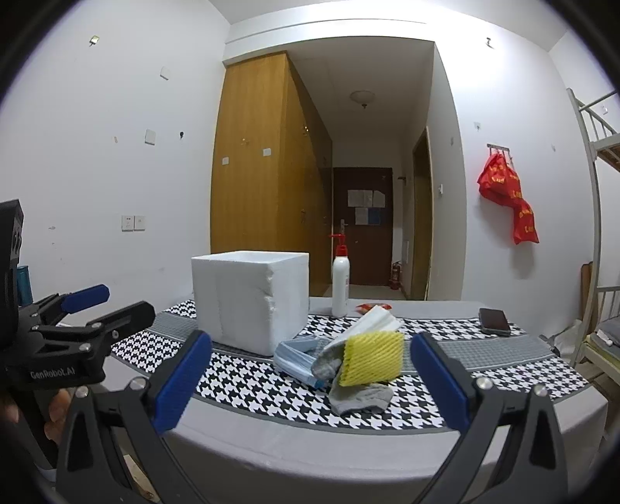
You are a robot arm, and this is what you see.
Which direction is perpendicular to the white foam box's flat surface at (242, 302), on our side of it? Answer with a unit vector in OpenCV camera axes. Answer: (-0.31, 0.07, -0.95)
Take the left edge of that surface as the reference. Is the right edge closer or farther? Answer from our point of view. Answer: closer
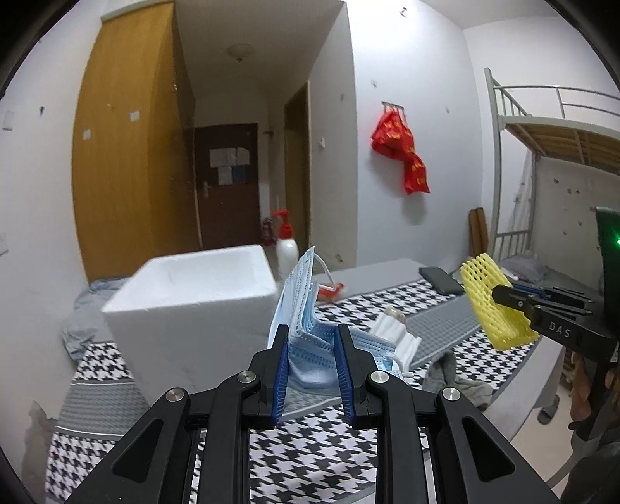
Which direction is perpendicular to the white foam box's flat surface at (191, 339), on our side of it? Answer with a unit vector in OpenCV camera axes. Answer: (0.28, 0.26, -0.92)
